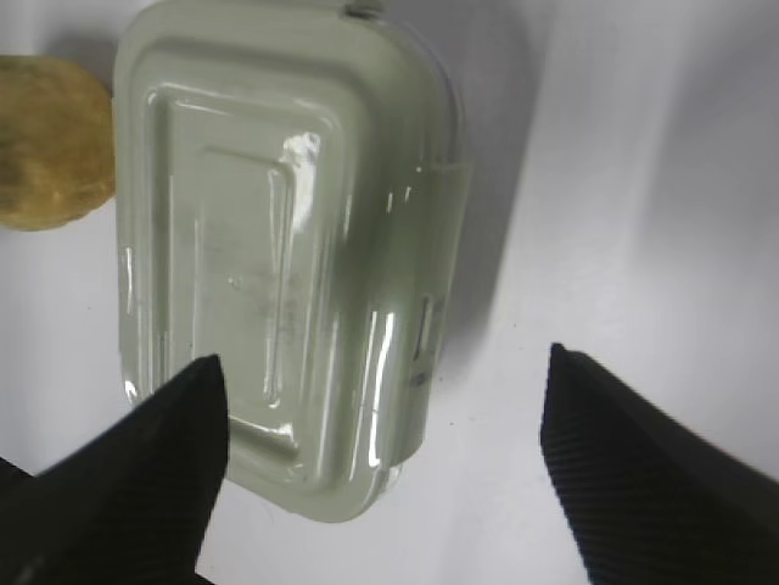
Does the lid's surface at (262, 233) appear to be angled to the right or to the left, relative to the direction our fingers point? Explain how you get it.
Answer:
Normal (right, down, forward): x=-0.45, y=0.30, z=-0.84
Fingers: x=-0.02, y=-0.45, z=0.89
Result: left
